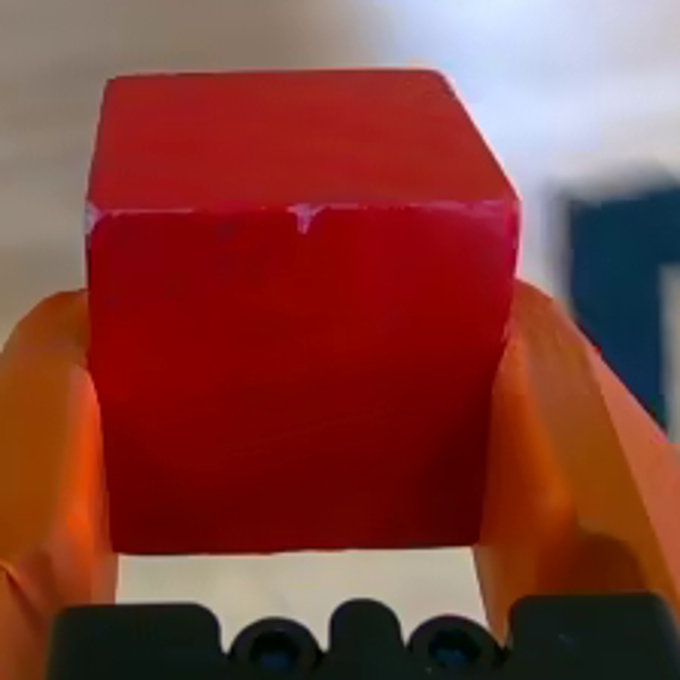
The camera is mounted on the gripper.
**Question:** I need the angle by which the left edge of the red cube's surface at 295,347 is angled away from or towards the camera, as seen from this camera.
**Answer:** 7 degrees towards

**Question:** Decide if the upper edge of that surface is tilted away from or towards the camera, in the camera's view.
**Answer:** Towards

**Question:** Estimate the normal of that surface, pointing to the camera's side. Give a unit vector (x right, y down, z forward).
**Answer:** [0.13, 0.53, -0.84]

